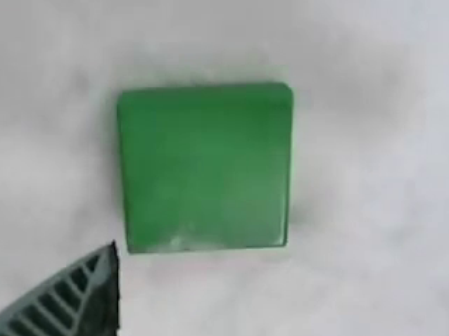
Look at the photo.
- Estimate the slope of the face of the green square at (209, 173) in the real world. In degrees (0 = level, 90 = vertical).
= 2°
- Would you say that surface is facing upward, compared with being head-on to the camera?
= no
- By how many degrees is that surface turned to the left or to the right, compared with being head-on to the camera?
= 6° right
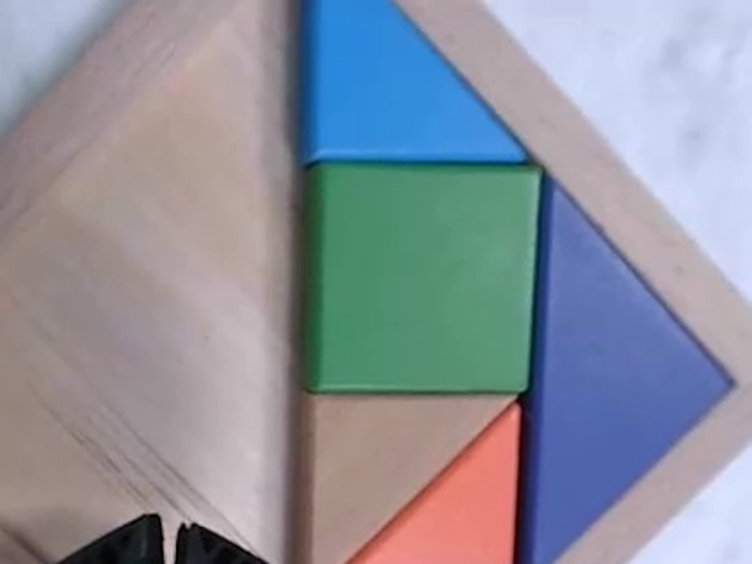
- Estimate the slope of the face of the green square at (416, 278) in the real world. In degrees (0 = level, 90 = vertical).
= 1°
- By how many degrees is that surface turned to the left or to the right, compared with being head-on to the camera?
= 19° right
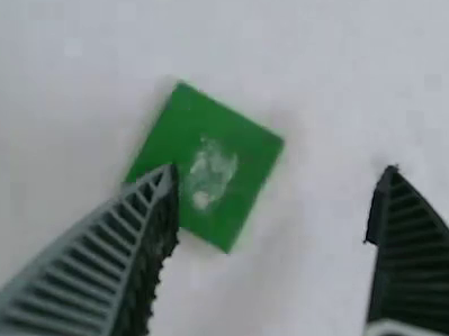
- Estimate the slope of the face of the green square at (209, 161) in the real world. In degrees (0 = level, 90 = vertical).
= 0°
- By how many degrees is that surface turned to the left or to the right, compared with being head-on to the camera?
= 2° left
